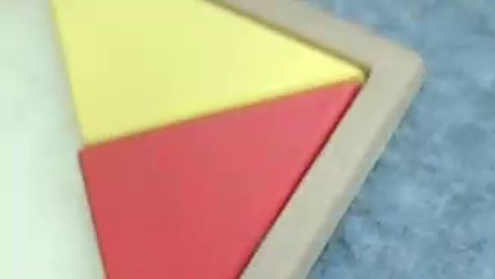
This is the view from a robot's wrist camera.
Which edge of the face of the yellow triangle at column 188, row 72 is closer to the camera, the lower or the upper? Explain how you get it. Normal (right, down, forward): [-0.23, -0.49, -0.84]
Result: lower
